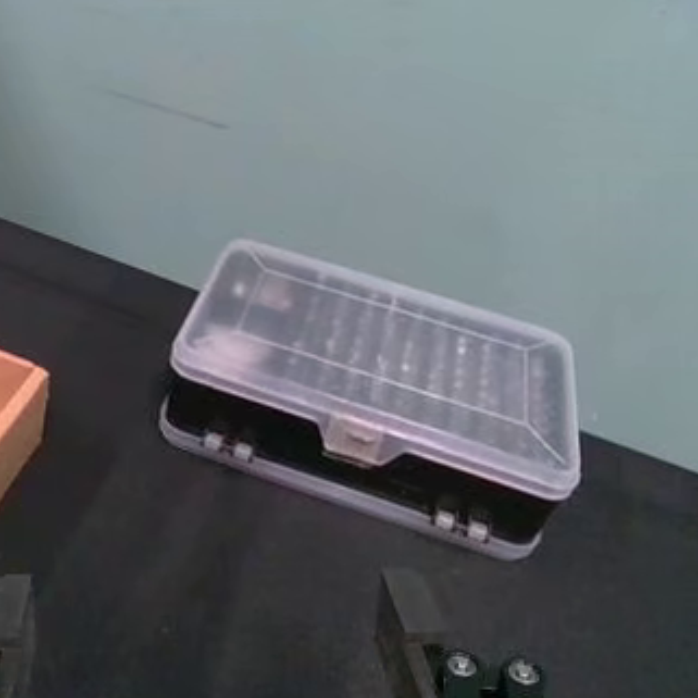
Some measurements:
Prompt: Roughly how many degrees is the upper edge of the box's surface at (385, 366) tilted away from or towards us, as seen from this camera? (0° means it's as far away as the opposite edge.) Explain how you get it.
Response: Normal (right, down, forward): x=0.26, y=-0.73, z=-0.64
Result: 48 degrees away

